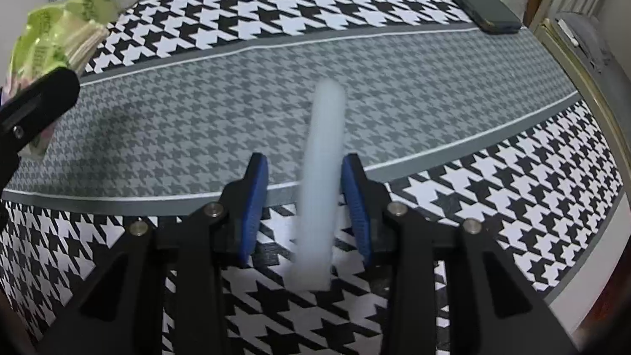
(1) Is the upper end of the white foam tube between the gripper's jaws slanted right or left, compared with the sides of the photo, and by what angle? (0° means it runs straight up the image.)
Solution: Right by 5 degrees
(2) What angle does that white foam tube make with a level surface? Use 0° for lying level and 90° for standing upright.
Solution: 3 degrees
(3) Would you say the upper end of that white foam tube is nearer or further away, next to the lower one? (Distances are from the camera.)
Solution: Further away
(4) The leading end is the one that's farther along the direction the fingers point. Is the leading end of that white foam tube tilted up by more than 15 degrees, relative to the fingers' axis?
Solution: Yes
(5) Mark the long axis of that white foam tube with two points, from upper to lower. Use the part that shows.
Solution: column 328, row 78 and column 309, row 291
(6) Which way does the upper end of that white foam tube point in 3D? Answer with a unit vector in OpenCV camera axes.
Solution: (0.09, -0.95, 0.31)
